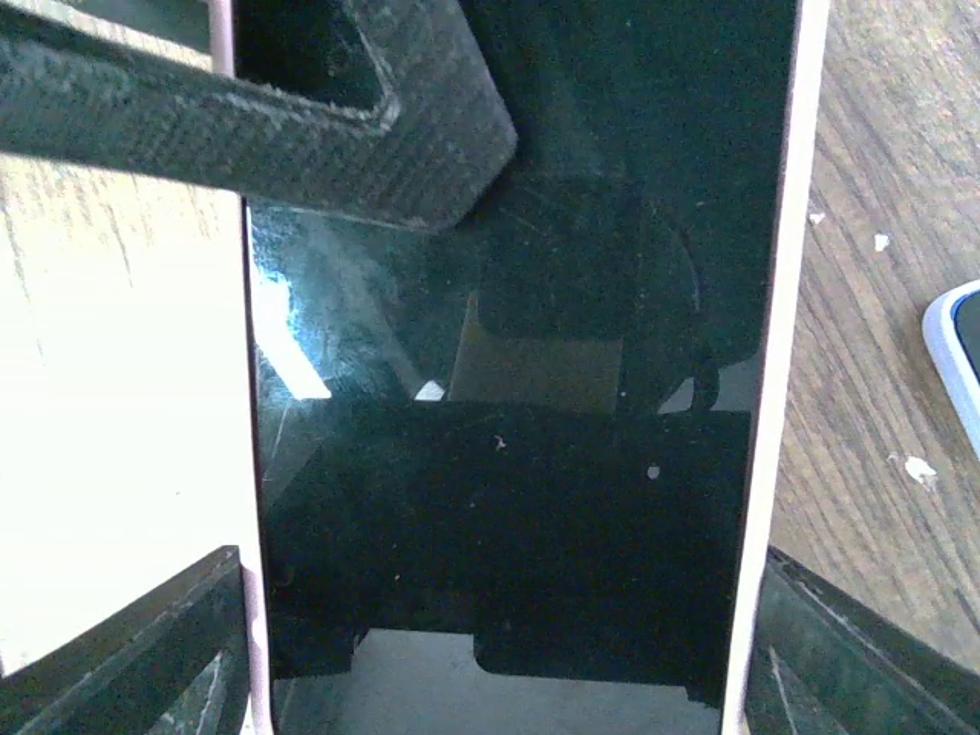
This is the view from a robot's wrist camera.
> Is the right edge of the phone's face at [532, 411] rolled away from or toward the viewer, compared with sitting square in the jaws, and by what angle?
3° toward the viewer
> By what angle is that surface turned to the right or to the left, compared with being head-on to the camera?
0°
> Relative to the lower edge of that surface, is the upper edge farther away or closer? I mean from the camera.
closer
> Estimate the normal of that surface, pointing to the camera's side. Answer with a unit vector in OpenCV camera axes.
[-0.07, 0.14, -0.99]
